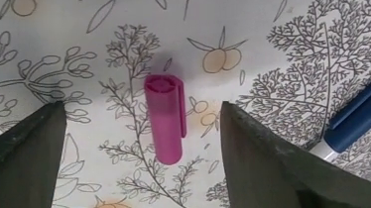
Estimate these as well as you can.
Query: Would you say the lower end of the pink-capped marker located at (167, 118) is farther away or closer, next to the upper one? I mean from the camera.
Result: farther away
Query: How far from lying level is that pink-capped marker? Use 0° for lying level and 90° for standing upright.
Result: 3°
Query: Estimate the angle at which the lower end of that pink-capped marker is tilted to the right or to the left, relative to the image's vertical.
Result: 3° right
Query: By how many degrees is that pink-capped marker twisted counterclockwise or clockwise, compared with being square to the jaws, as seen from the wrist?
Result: 4° CCW
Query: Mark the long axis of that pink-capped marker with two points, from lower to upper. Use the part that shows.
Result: (169, 164) and (164, 73)
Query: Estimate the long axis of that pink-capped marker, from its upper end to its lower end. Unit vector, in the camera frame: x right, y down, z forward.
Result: (0.01, 0.73, 0.68)
